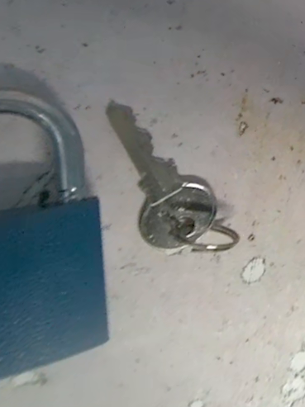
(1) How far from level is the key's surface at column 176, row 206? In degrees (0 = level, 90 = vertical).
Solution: 3 deg
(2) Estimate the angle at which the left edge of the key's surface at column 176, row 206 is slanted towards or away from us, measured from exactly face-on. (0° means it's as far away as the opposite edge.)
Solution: 11 deg towards us
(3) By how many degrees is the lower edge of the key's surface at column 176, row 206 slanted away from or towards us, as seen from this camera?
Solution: 10 deg away from us
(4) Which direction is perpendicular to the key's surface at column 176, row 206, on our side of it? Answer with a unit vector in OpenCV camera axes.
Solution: (0.16, 0.16, -0.97)
